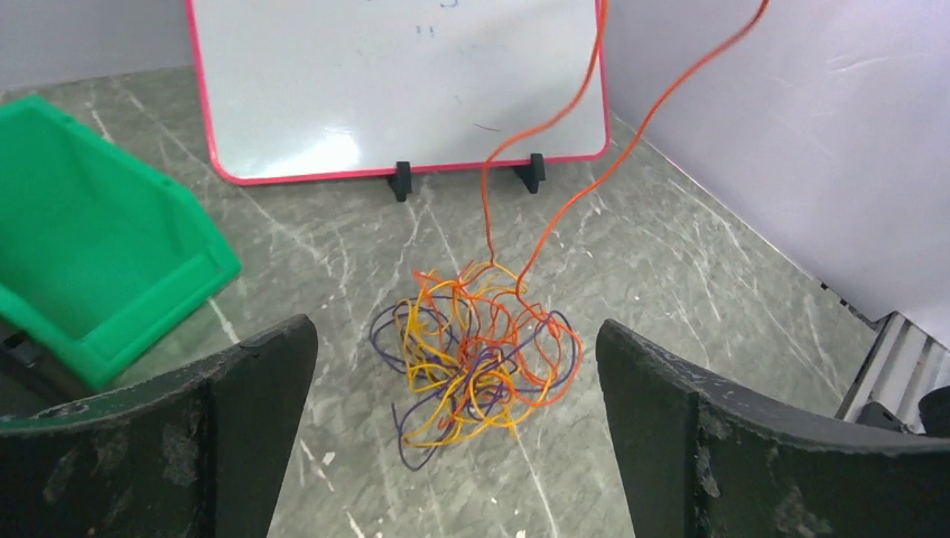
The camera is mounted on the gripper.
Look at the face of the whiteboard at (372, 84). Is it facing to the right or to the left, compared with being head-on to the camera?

Right.

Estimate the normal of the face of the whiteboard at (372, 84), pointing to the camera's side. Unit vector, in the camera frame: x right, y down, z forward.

[0.36, 0.06, -0.93]

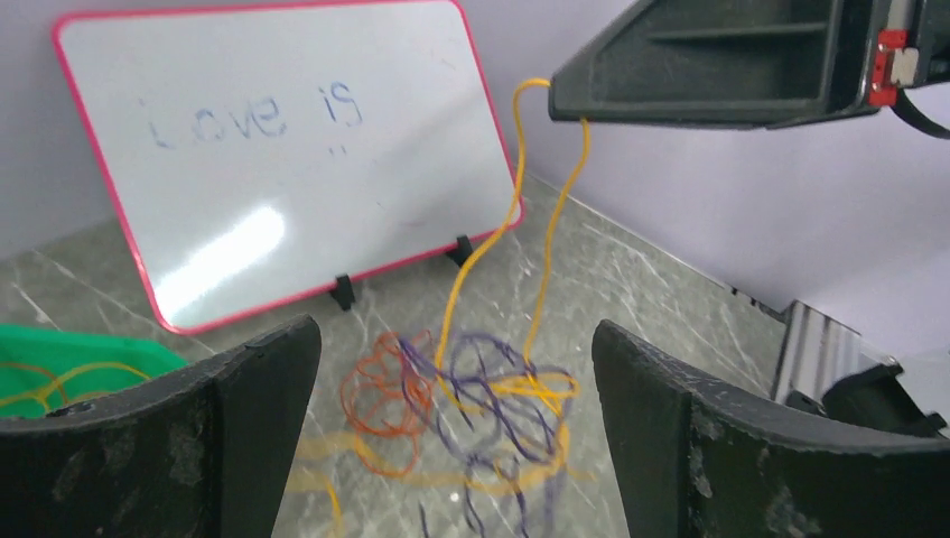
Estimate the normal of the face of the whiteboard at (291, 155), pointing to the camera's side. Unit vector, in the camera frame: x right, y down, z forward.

[0.46, -0.08, -0.88]

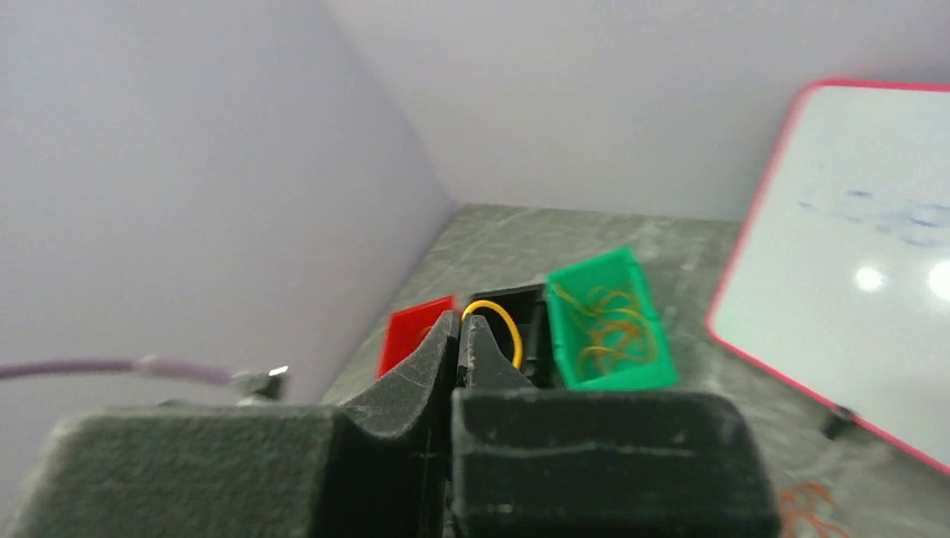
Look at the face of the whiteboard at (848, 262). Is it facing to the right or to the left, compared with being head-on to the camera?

Left.

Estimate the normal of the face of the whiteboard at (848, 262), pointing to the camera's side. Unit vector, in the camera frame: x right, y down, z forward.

[-0.86, -0.08, -0.50]

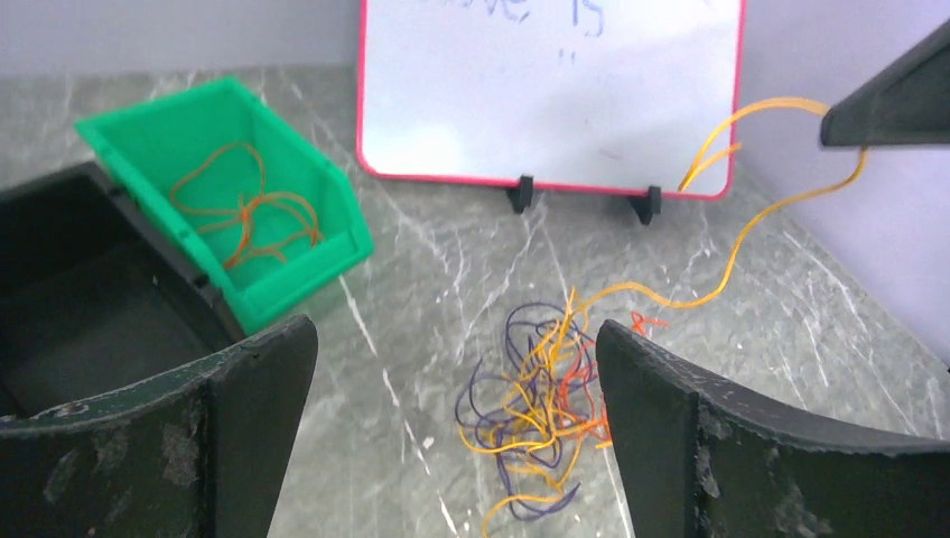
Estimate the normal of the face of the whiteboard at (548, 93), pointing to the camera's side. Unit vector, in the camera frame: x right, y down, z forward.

[0.22, 0.07, -0.97]

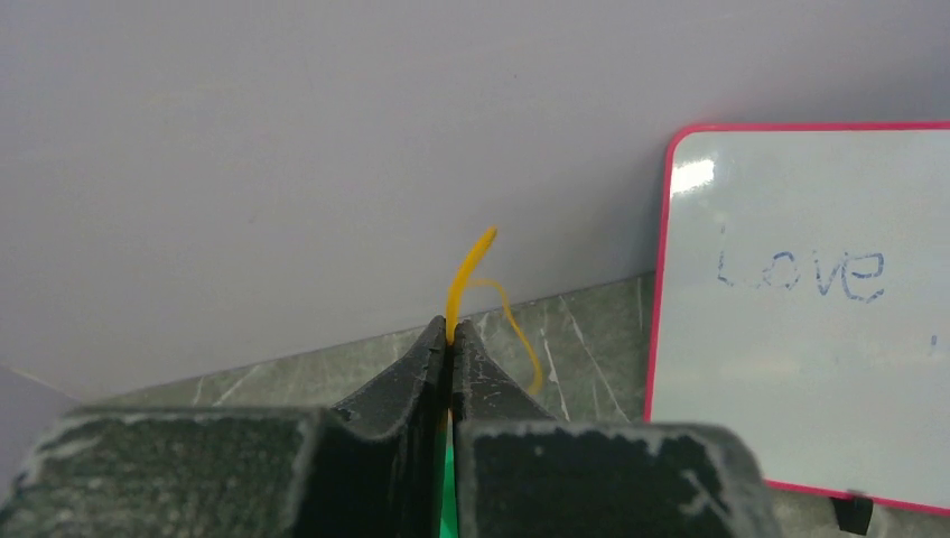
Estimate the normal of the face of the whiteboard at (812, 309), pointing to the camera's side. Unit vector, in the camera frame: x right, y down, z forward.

[-0.27, 0.13, -0.95]

